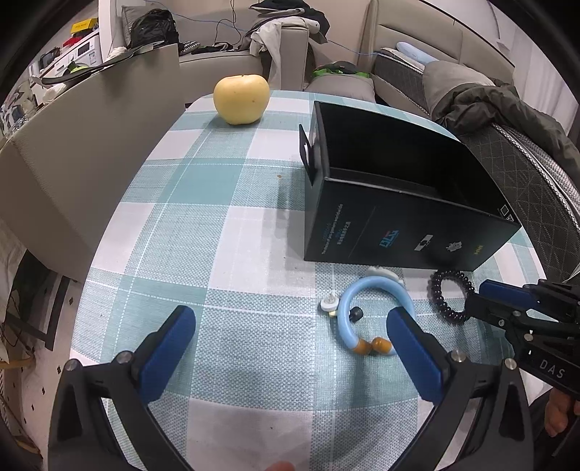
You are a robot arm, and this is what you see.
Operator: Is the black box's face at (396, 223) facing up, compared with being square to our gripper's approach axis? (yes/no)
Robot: No.
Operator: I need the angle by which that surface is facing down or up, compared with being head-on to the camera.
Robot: 51° down.
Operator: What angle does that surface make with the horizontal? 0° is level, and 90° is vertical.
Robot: 89°.
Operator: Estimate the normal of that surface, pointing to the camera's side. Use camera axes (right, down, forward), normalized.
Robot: (-0.04, 0.79, -0.61)
